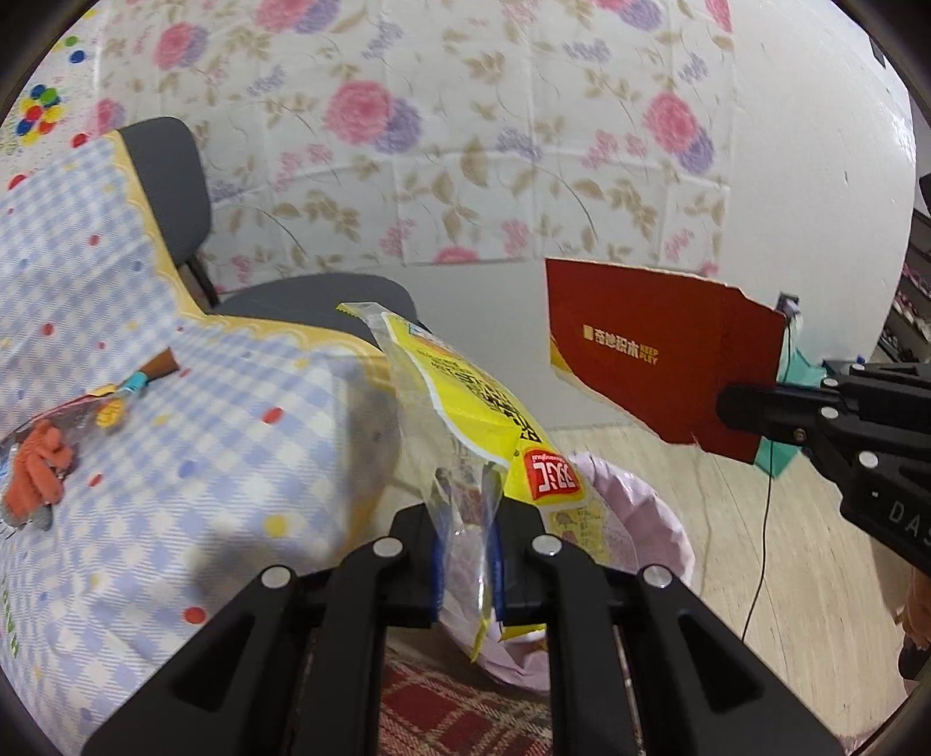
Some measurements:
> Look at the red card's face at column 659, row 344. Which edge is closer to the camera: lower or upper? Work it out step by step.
Normal (right, down, forward): [-0.89, 0.30, -0.34]
Result: Upper.
